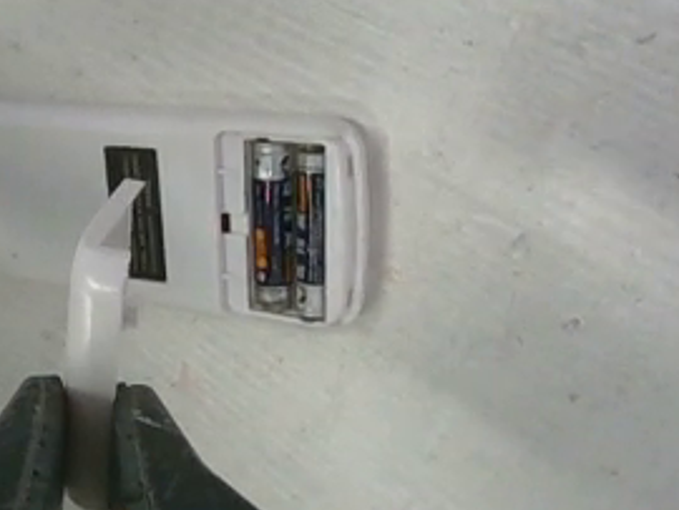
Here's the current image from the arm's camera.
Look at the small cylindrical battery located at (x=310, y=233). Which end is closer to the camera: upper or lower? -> Upper.
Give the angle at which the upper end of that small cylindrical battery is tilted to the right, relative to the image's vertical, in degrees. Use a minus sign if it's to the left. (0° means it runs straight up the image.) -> 0
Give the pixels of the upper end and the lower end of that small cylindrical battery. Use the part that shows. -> (x=309, y=149) and (x=310, y=317)
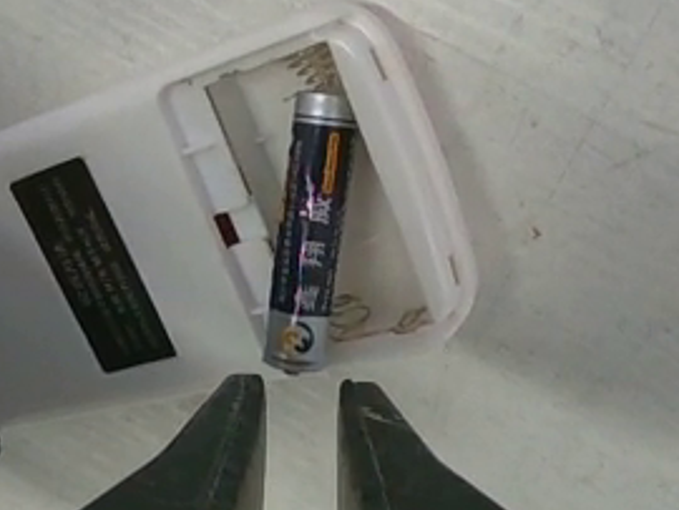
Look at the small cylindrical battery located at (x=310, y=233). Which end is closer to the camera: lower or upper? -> Upper.
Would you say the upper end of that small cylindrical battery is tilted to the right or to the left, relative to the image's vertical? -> Right.
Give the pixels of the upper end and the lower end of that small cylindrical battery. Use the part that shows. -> (x=331, y=93) and (x=289, y=372)
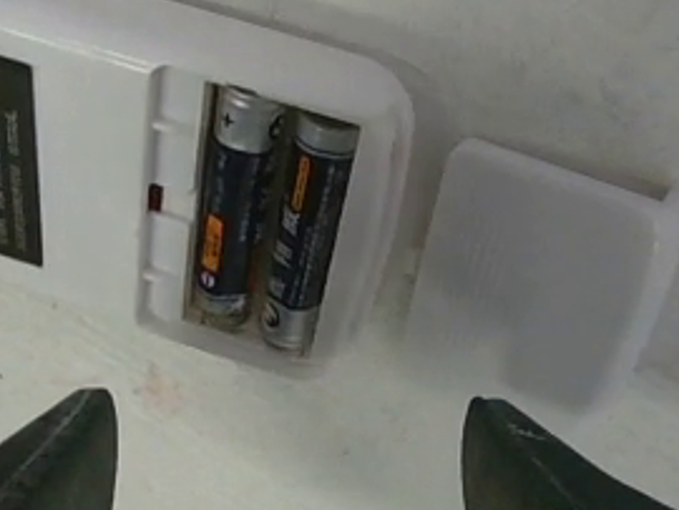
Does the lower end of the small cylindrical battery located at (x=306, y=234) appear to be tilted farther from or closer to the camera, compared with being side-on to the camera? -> Farther.
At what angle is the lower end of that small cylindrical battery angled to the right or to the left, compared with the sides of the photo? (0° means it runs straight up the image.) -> Left by 11°.
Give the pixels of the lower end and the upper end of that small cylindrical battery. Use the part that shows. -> (x=284, y=350) and (x=328, y=117)
